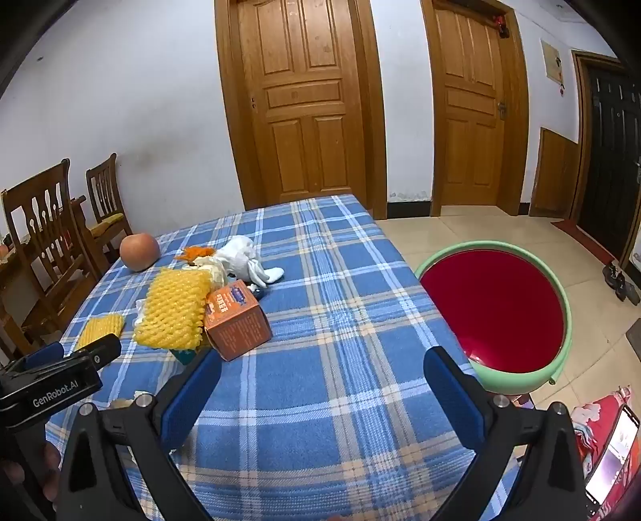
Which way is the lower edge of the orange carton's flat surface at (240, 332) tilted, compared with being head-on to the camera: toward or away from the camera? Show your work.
Normal (right, down, forward): [0.58, 0.38, -0.72]
Result: Away
